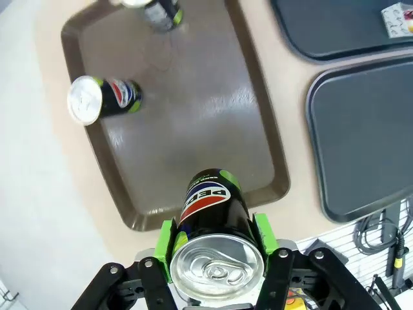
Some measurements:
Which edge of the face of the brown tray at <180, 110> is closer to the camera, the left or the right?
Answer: right
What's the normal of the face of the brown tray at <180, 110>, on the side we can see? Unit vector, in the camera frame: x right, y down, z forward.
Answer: (-0.10, 0.27, -0.96)
